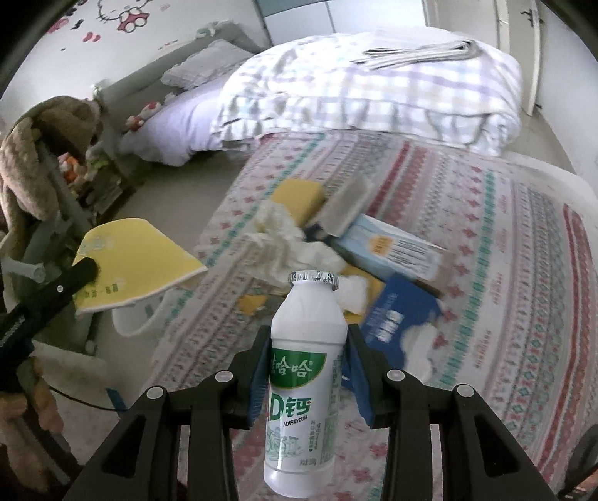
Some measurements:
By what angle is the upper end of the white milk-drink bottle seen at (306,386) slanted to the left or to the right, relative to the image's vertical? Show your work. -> Ends: upper (315,270); lower (297,497)
Result: 5° right
